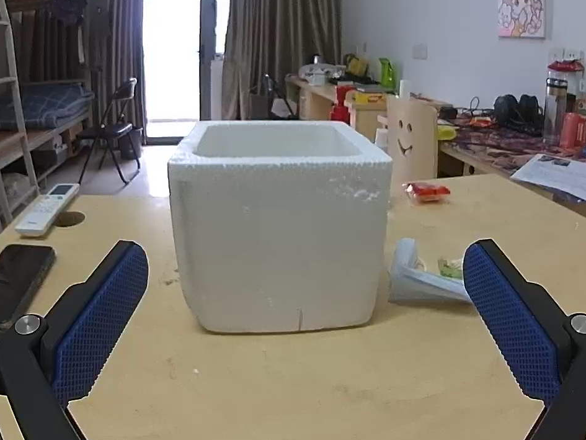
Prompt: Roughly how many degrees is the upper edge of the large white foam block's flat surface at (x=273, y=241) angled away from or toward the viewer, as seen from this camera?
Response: 28 degrees toward.

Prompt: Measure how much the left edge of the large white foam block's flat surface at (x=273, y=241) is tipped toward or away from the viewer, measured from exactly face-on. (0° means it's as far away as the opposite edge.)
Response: 4 degrees toward.

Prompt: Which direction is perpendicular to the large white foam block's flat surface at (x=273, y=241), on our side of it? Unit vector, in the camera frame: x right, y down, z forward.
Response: (0.11, 0.42, -0.90)

